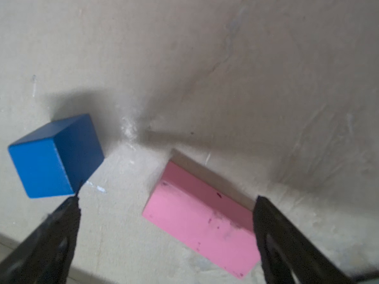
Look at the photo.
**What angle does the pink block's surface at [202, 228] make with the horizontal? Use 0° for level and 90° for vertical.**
0°

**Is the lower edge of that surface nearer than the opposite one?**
No

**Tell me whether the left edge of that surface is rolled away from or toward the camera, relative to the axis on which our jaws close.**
Away

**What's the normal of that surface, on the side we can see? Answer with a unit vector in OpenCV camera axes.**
x=-0.14, y=0.46, z=-0.88

